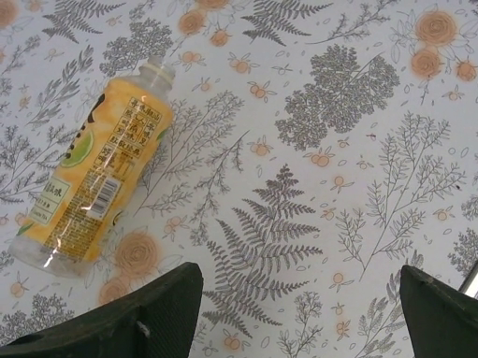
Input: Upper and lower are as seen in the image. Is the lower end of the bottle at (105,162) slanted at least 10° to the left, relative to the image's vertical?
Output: Yes.
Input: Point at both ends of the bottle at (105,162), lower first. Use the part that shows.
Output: (44,271) and (162,59)
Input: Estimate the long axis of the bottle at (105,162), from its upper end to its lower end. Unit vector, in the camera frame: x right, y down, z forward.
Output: x=-0.43, y=0.88, z=-0.23
